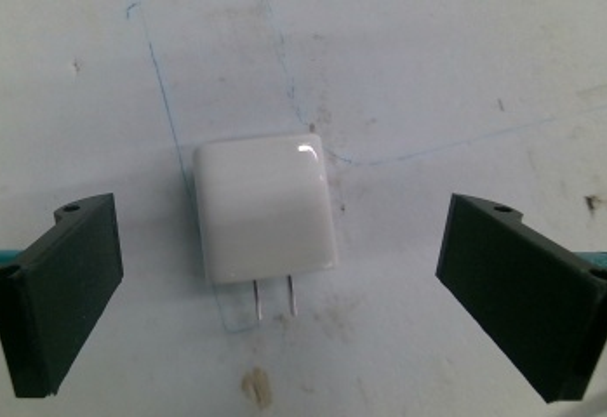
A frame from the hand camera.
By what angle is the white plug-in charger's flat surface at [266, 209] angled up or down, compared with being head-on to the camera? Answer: Up by 6°
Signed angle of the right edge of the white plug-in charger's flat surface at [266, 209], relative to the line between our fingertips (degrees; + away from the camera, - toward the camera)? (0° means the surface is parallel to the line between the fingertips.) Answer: 2
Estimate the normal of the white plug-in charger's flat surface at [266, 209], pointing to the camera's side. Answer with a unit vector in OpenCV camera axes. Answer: (0.18, -0.11, -0.98)
